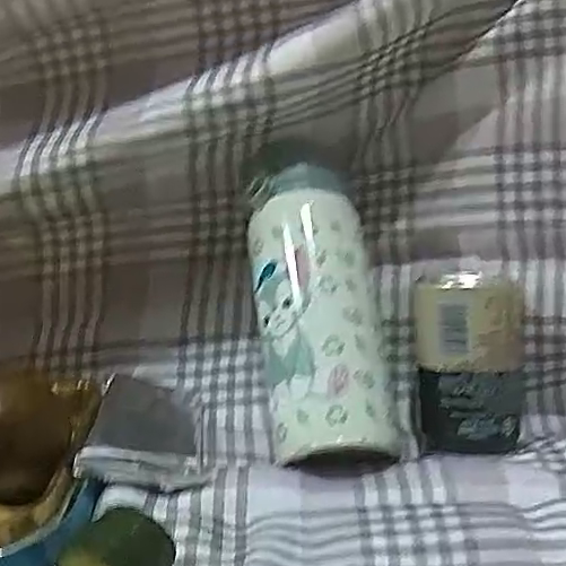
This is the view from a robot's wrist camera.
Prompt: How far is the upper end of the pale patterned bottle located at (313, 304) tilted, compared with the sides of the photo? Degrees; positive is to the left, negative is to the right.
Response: 7

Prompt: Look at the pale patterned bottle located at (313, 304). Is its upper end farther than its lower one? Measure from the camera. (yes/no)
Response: Yes

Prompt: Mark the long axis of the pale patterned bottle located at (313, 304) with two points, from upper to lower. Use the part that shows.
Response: (290, 144) and (332, 466)

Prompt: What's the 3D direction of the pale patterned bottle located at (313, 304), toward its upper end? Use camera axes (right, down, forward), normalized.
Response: x=-0.09, y=-0.87, z=0.49

